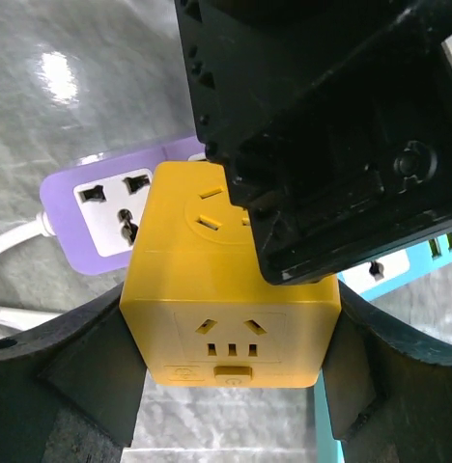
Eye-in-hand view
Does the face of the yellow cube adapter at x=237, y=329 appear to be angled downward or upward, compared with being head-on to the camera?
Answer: Down
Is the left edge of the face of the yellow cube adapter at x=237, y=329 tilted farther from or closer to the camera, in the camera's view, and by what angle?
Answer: 4 degrees farther
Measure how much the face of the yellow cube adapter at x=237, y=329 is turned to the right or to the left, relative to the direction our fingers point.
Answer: 1 degree left
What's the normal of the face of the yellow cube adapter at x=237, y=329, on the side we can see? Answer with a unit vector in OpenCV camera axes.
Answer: x=-0.07, y=0.61, z=-0.79
